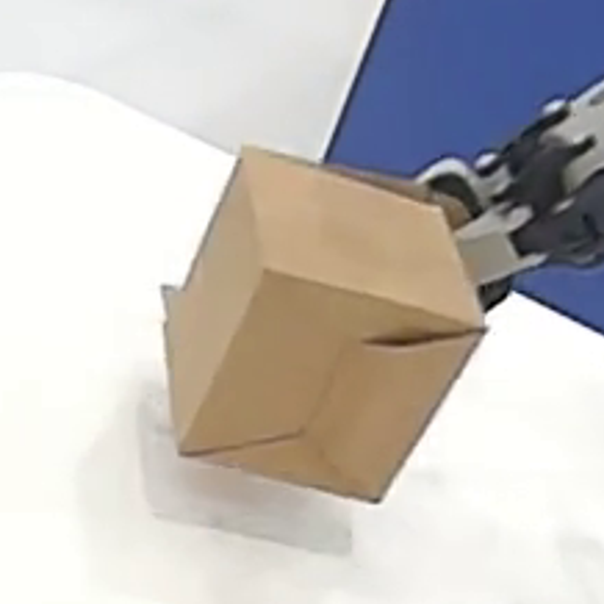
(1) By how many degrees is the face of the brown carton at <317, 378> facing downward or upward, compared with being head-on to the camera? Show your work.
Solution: Normal (right, down, forward): x=0.06, y=0.51, z=-0.86
Result: downward by 34°
